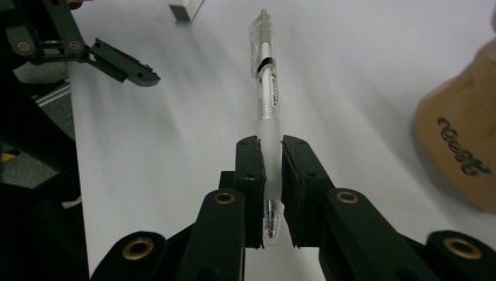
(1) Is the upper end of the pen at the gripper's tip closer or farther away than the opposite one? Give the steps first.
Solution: Ends: upper column 260, row 10; lower column 277, row 244
Axis, lower to upper (right, down, forward): x=-0.02, y=-0.88, z=0.47
Result: farther away
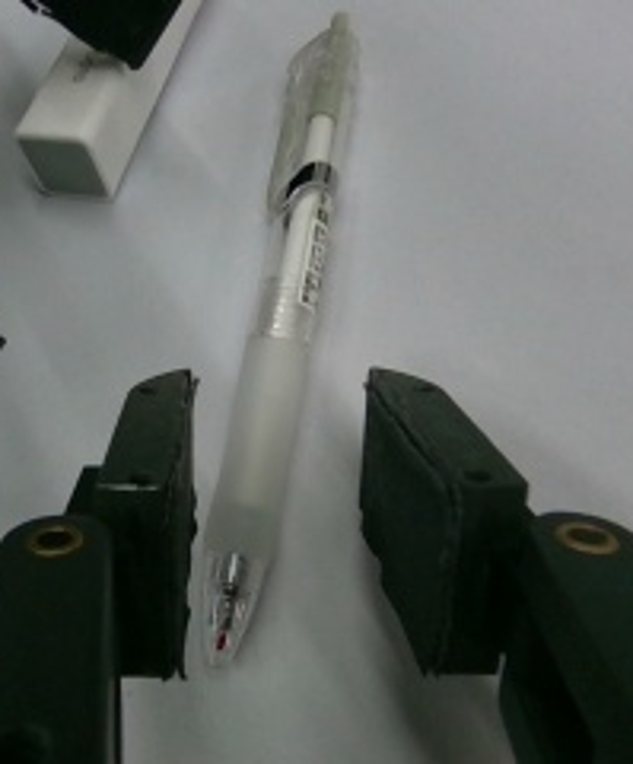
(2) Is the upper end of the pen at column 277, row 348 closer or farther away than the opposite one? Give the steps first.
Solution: Ends: upper column 338, row 13; lower column 219, row 665
Axis, lower to upper (right, down, forward): x=0.14, y=-0.90, z=0.41
Result: farther away
